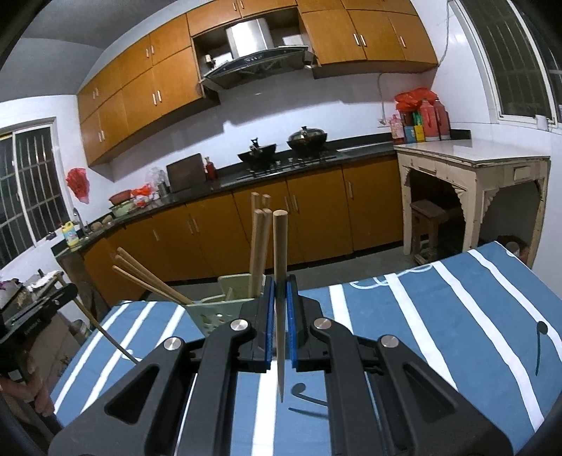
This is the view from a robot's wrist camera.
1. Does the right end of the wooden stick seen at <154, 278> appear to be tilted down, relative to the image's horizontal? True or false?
True.
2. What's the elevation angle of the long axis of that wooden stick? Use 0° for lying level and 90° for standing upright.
66°.
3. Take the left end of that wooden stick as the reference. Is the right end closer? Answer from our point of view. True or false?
False.
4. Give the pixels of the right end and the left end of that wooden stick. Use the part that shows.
<192, 306> and <118, 247>
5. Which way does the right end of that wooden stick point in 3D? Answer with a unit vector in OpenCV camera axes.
[0.55, 0.66, 0.51]
